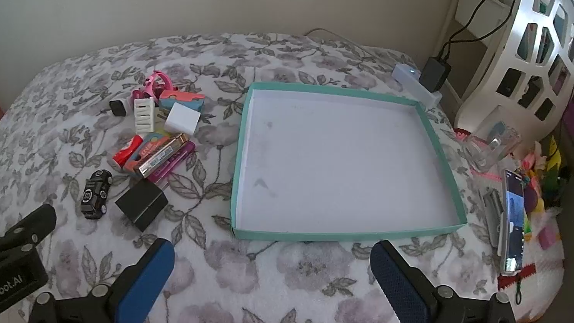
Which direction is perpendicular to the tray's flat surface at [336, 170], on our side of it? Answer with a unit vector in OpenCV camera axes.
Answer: x=0.08, y=-0.58, z=-0.81
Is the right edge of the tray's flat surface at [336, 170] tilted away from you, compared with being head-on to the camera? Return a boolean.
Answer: True
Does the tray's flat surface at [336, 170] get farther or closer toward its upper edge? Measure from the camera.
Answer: Farther
